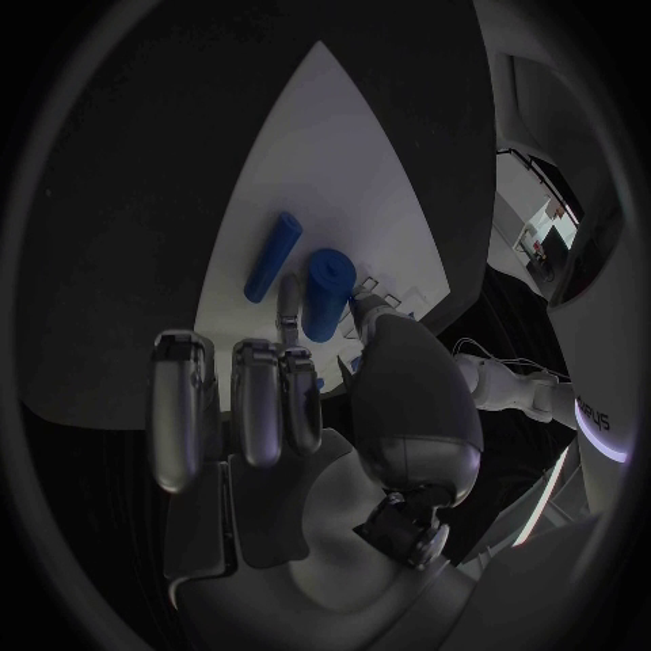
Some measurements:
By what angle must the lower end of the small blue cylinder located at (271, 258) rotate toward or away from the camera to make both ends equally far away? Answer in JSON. {"turn": "toward", "degrees": 32}
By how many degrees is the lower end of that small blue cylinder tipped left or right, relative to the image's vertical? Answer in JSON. {"direction": "left", "degrees": 29}
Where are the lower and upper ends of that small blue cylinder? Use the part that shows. (249, 300) and (294, 218)
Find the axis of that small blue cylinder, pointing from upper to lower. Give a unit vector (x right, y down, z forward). x=-0.65, y=0.56, z=0.52
